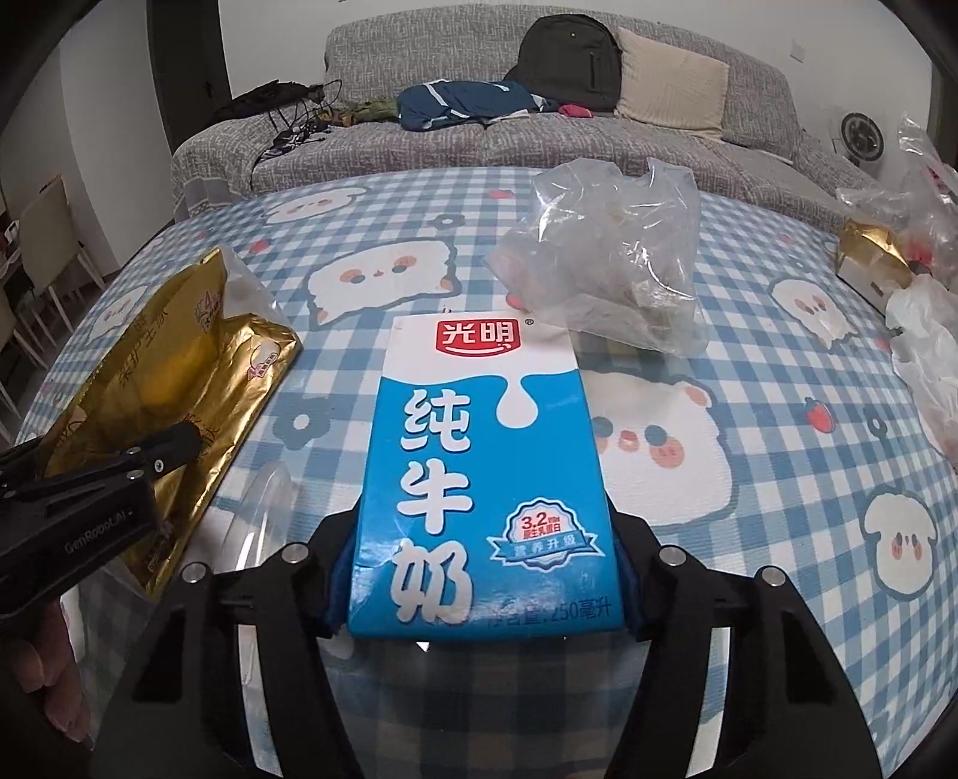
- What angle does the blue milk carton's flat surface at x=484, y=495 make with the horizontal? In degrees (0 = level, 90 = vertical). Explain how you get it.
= Normal (right, down, forward): x=-0.05, y=-0.64, z=-0.77
Up: x=-0.04, y=-0.62, z=-0.78
Result: 2°
